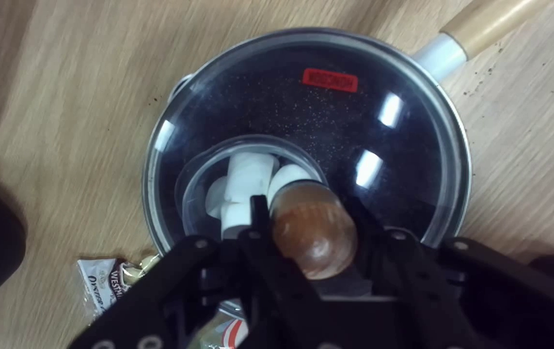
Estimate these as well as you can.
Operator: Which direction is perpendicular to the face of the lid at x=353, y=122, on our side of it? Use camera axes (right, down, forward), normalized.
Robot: x=-0.08, y=0.26, z=-0.96
